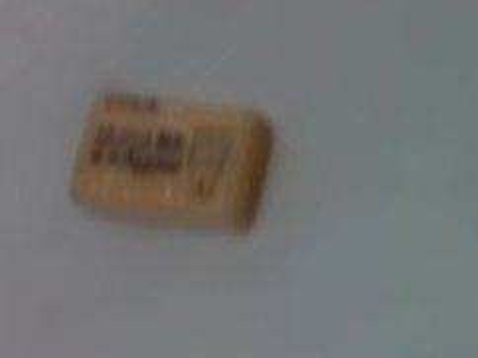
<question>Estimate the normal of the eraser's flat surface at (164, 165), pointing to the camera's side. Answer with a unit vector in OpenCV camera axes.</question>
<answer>(-0.33, -0.22, -0.92)</answer>
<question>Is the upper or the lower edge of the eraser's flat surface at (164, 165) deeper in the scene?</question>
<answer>upper</answer>
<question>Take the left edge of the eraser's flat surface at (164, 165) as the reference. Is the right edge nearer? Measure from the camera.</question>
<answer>yes</answer>
